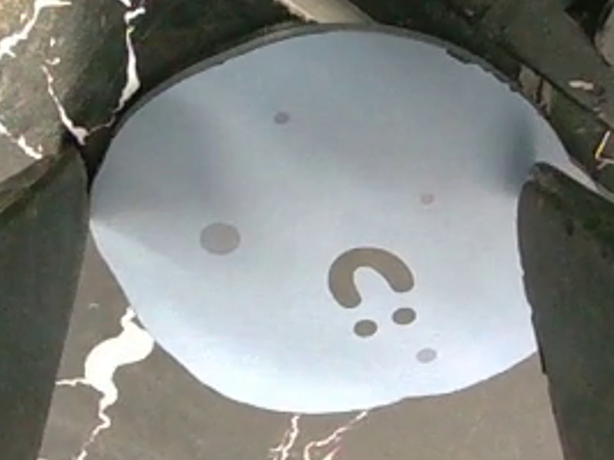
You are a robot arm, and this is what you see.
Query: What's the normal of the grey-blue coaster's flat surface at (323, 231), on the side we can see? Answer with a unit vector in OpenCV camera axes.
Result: (0.00, 0.62, -0.79)
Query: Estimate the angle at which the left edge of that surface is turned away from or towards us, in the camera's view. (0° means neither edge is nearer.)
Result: 1 degree towards
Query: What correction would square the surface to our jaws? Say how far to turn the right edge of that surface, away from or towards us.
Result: turn it 1 degree towards us
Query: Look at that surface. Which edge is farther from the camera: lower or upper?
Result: lower
